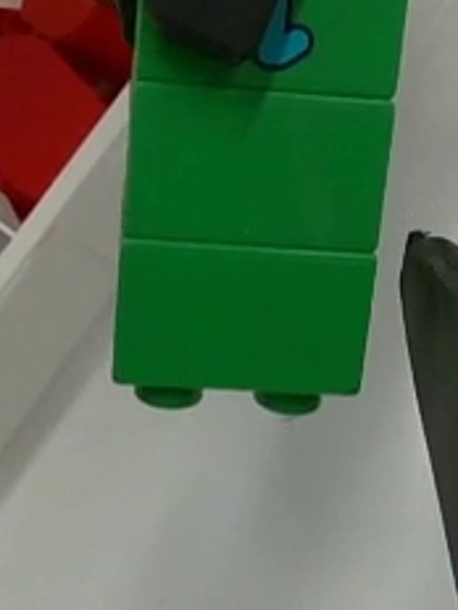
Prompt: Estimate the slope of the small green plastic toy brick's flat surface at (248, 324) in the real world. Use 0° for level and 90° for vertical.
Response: 33 degrees

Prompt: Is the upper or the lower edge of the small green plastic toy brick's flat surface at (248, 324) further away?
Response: Lower

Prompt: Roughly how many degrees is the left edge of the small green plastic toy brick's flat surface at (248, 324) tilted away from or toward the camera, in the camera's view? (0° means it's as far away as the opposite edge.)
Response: 3 degrees toward

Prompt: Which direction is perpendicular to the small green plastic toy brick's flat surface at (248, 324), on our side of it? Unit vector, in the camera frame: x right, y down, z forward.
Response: [0.02, 0.31, -0.95]

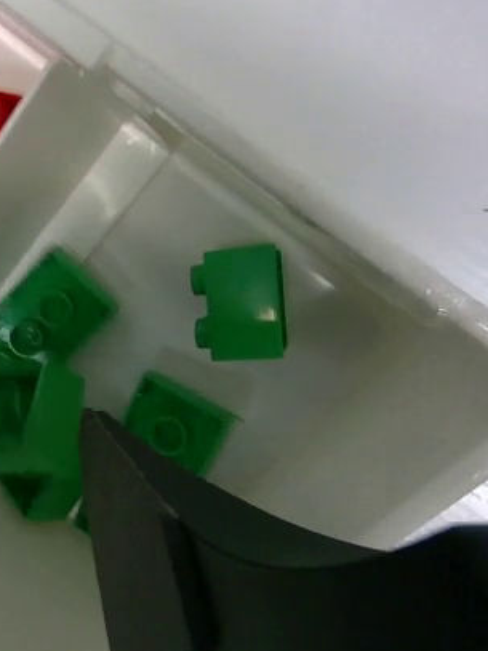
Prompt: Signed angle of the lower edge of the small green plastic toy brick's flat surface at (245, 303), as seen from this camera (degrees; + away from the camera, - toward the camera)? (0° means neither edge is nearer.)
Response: 3

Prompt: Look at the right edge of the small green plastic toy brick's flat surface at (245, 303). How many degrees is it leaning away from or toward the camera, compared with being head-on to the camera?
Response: 5 degrees toward

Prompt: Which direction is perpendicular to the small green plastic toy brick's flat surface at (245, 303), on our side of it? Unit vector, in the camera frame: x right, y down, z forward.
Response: [-0.10, 0.08, -0.99]

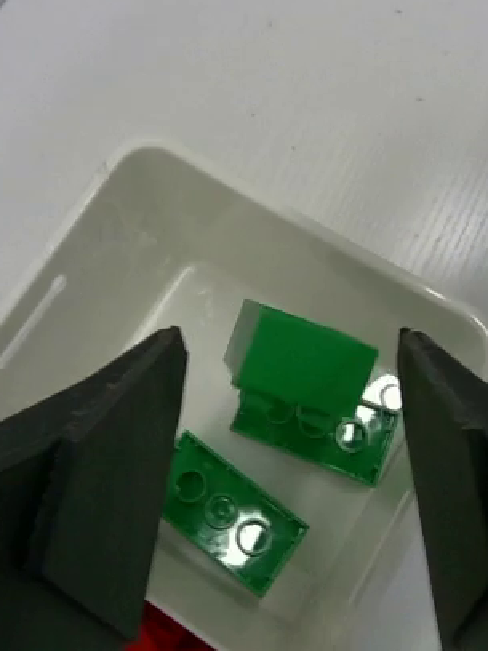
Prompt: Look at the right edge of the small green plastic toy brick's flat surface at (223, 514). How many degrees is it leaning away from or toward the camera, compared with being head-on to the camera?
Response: 5 degrees toward

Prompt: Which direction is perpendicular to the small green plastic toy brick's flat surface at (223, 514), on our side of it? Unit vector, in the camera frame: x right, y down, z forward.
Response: [-0.06, -0.29, -0.95]

